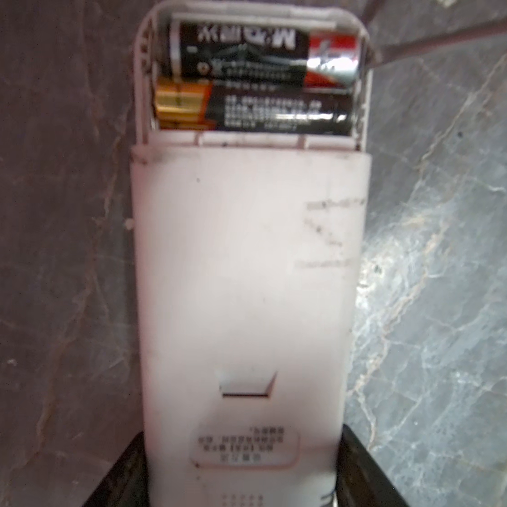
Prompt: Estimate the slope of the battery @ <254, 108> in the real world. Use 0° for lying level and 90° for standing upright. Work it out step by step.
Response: Ends: right <354, 118>; left <154, 99>
Axis, left to right (right, down, forward): (0.99, 0.07, 0.09)
Up: (0.05, 0.16, -0.99)
Result: 2 degrees.

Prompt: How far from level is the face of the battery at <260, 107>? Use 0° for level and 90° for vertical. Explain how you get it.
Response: Normal (right, down, forward): (0.09, 0.07, -0.99)
Up: (0.05, 0.16, -0.99)
Result: 6 degrees.

